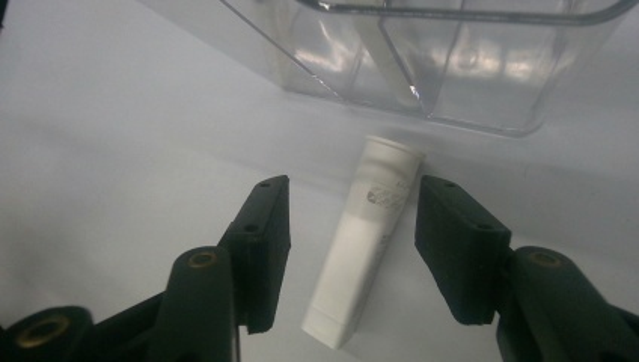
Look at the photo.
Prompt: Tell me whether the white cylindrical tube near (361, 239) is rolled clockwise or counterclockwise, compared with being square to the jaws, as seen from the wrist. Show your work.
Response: Ends: upper (398, 143); lower (322, 343)
Axis, lower to upper (right, down, forward): [0.33, -0.94, -0.09]
Fingers: [0.00, -0.31, 0.95]
Result: CW.

